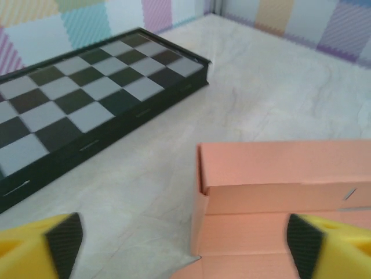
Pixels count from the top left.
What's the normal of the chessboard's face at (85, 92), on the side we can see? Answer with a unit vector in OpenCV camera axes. [0.03, -0.67, -0.74]
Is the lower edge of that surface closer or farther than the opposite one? closer
